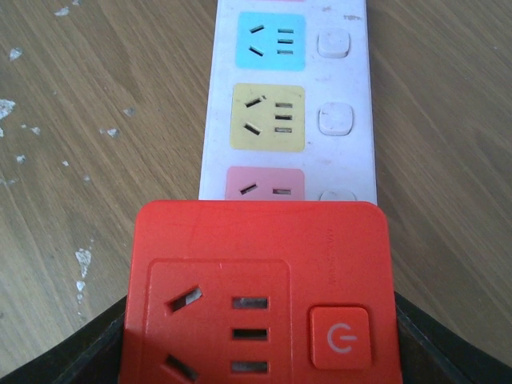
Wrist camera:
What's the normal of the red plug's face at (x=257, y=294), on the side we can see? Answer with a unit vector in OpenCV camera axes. [-0.01, -0.25, -0.97]
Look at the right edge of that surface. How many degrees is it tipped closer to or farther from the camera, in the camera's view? 0 degrees
